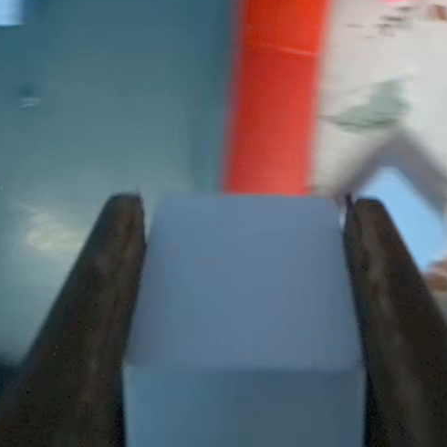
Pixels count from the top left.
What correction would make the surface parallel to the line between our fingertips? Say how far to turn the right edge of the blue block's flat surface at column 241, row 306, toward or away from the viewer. turn it toward the viewer by 2°
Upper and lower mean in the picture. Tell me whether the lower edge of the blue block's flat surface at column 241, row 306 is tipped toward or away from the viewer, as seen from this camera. toward
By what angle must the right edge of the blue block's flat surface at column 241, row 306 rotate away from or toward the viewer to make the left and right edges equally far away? turn it toward the viewer by 3°
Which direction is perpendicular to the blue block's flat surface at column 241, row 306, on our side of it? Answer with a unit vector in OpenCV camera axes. [0.03, -0.75, -0.66]
